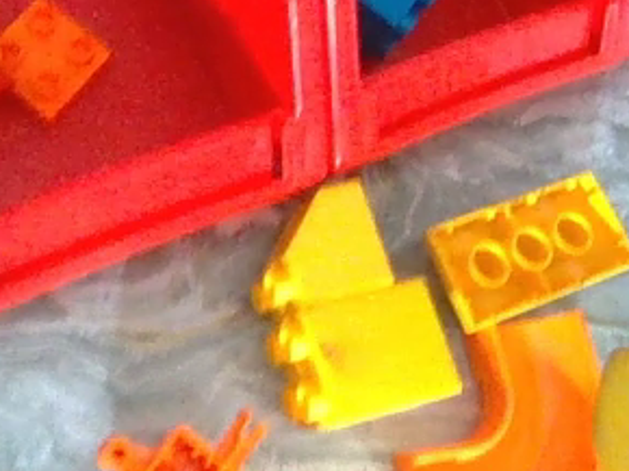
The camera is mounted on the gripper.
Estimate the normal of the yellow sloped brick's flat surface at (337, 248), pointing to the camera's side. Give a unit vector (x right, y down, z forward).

(0.28, -0.25, -0.93)

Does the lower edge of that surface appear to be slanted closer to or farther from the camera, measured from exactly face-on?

closer

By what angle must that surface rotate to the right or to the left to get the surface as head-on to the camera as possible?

turn it left by 18°

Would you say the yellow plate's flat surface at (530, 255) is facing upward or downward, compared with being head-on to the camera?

up

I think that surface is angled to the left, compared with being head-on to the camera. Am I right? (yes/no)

no

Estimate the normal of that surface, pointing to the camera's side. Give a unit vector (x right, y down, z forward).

(0.28, -0.31, -0.91)

